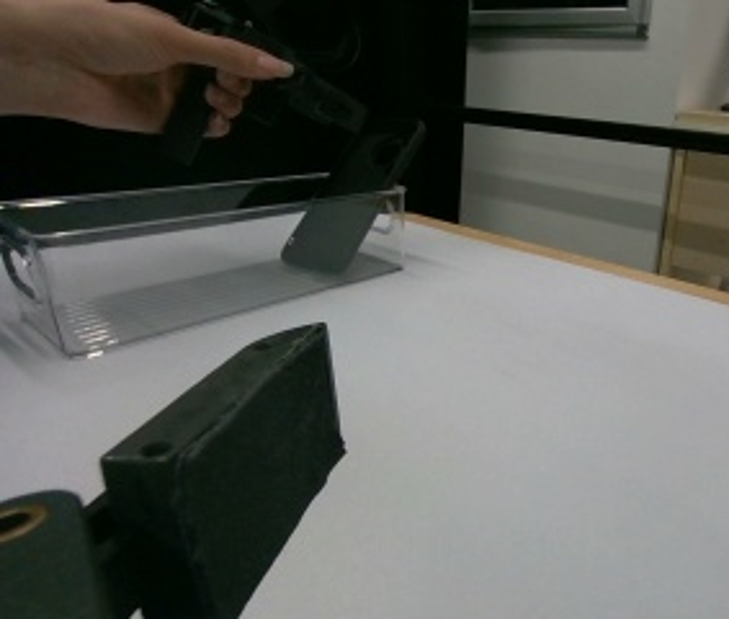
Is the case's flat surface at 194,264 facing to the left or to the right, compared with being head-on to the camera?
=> To the right.
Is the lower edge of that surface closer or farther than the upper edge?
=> Farther.
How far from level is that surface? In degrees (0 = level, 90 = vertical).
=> 86 degrees.
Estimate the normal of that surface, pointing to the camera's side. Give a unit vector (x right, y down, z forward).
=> x=0.60, y=0.33, z=-0.73
